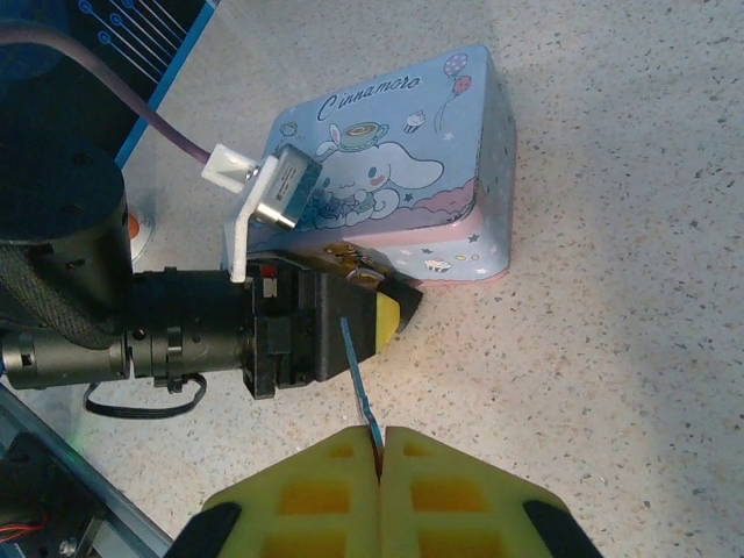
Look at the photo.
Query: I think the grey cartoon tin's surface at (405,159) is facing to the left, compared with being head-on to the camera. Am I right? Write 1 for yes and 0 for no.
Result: 1
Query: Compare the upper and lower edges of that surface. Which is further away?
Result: The upper edge.
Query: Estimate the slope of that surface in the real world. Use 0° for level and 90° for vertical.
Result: 1 degree.
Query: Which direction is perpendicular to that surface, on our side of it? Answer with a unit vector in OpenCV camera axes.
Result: [-0.50, -0.41, -0.77]
